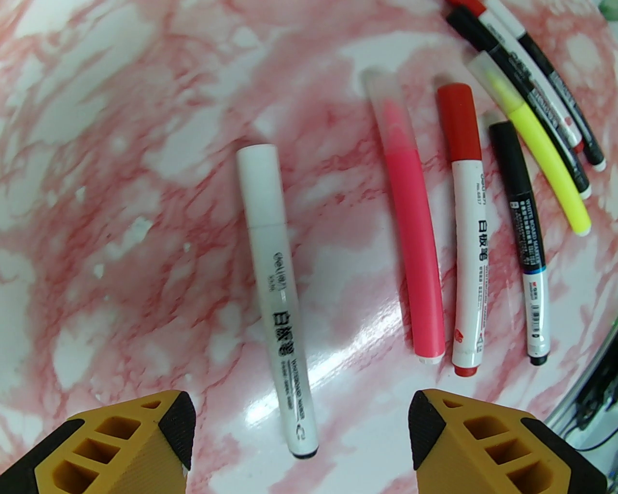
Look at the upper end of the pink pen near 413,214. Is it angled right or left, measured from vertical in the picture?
left
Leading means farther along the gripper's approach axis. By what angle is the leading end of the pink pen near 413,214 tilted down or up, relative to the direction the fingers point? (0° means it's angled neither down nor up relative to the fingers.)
up by 68°
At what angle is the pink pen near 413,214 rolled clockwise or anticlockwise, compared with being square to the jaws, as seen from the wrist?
anticlockwise by 13°
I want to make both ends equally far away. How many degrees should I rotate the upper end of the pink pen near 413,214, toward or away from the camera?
turn it away from the camera by 5°
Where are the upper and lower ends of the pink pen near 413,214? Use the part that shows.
376,68 and 431,363
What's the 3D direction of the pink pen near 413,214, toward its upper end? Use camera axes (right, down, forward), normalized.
x=-0.20, y=-0.97, z=-0.10
